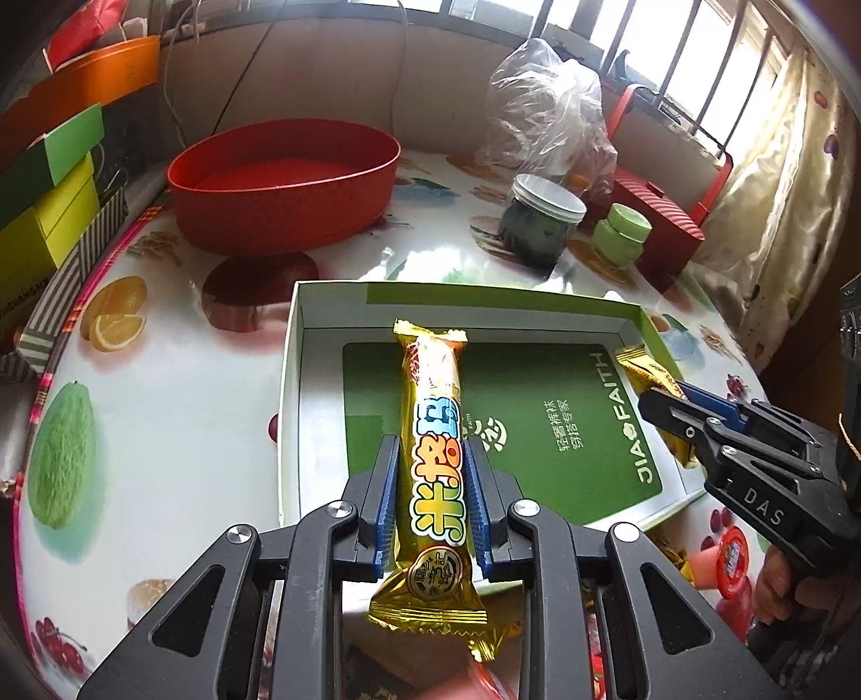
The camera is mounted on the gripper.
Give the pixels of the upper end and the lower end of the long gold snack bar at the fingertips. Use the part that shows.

(428, 320) and (431, 637)

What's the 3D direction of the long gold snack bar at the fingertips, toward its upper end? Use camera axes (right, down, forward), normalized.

[-0.01, -0.71, 0.70]

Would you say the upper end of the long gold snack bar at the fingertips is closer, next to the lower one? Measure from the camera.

No

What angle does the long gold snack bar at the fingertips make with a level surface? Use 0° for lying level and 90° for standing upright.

6 deg

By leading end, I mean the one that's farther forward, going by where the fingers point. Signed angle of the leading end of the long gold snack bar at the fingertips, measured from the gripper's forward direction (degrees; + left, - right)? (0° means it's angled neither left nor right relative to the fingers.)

0

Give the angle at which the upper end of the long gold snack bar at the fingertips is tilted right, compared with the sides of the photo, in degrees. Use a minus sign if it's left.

-1

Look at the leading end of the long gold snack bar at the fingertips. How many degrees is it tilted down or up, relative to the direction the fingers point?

Up by 32 deg

